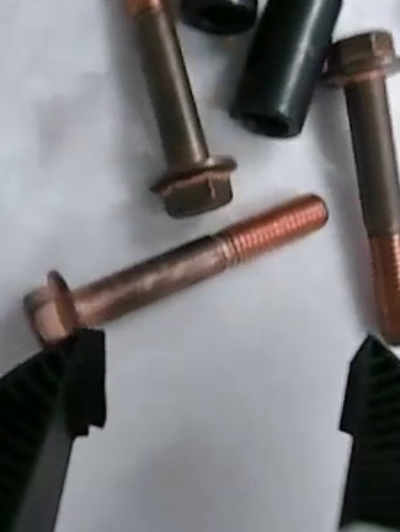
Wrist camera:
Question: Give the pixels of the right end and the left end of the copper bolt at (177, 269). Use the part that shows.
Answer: (326, 208) and (32, 329)

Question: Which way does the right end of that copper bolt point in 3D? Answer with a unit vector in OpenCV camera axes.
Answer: (0.87, -0.36, 0.32)

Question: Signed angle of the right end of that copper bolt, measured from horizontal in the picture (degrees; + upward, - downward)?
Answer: 22

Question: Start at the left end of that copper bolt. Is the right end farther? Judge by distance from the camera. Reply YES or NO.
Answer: YES

